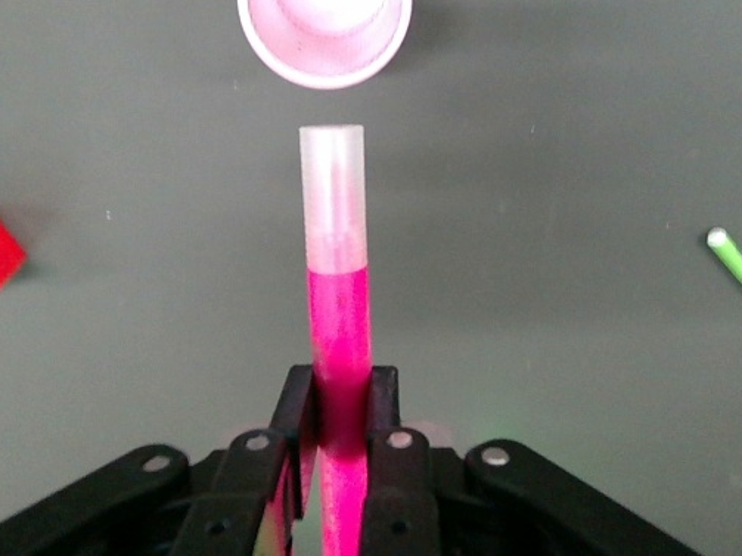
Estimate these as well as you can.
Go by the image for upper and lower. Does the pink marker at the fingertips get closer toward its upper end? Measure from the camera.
Yes

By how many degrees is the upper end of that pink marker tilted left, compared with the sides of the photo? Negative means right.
2

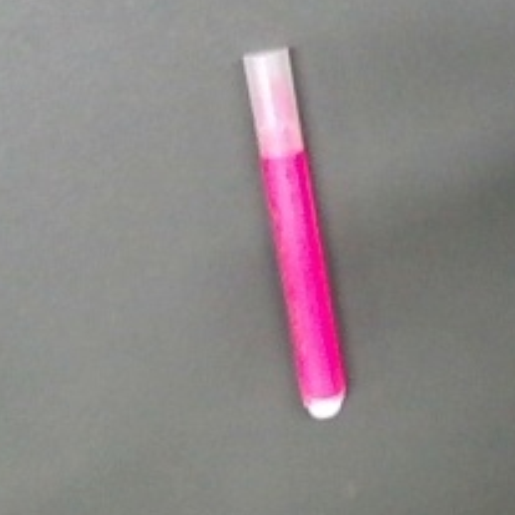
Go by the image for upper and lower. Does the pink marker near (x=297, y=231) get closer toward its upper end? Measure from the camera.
Yes

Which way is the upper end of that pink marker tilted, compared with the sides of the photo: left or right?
Left

